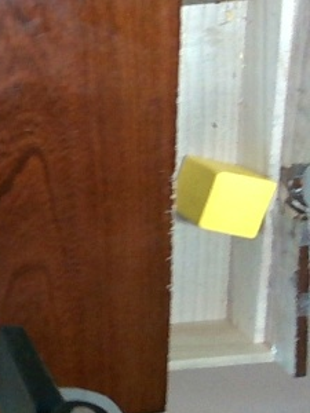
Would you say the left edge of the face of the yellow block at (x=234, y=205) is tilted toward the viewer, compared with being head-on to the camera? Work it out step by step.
Normal (right, down, forward): [0.35, 0.32, -0.88]
Result: Yes.

